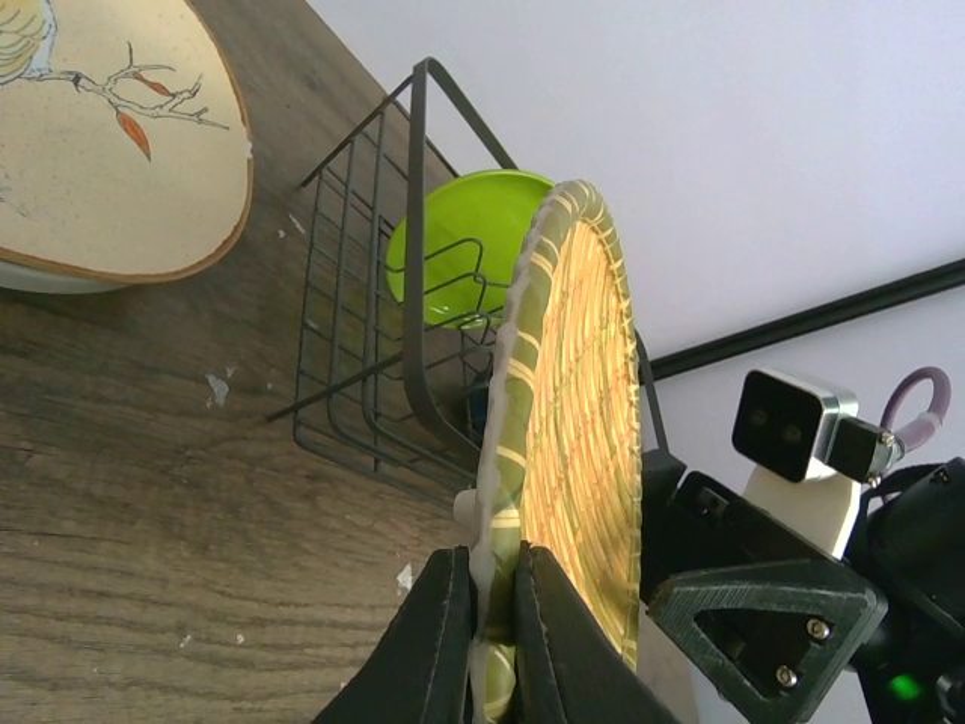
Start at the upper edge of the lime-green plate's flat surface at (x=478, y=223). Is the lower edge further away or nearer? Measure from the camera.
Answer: further away
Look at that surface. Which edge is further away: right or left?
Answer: the right edge
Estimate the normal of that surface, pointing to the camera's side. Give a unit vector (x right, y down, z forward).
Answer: x=0.21, y=0.64, z=-0.74
